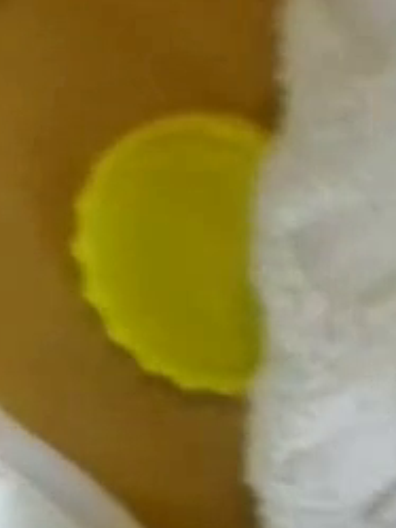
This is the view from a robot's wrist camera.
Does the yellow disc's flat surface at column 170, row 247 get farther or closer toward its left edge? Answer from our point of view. Farther.
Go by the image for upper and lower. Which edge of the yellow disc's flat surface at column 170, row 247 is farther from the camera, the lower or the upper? Lower.
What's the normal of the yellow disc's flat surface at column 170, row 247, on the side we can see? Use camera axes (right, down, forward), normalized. x=-0.35, y=0.26, z=-0.90
